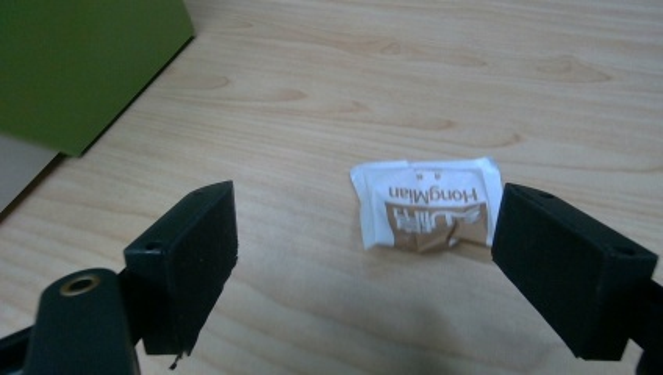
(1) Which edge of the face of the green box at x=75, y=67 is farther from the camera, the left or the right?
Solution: Right.
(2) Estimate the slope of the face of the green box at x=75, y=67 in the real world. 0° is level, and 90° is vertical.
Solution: 88 deg.
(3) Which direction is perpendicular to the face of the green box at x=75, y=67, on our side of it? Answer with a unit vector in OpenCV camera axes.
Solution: [0.95, 0.21, -0.25]
